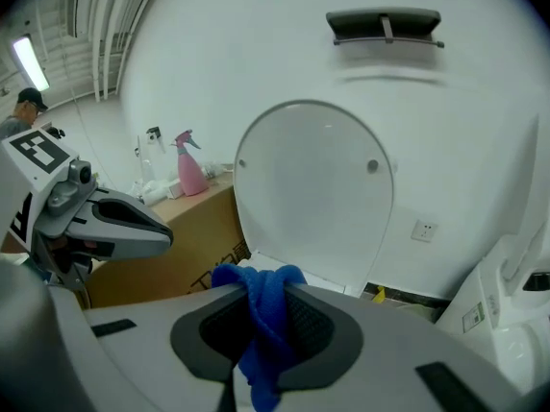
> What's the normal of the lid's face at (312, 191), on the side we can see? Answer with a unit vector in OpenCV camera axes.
[-0.58, 0.37, -0.73]
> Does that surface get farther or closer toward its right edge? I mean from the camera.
closer
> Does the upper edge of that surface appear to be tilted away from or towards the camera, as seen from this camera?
towards
